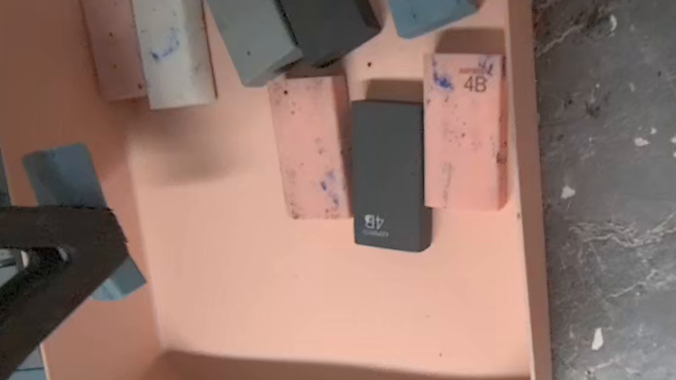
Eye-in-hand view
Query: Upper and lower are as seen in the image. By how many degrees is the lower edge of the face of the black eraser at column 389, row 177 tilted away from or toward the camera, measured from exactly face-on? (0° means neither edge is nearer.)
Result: away from the camera by 10 deg
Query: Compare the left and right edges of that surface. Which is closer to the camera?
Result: the right edge
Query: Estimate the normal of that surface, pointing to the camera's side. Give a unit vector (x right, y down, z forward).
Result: x=-0.54, y=0.17, z=-0.83
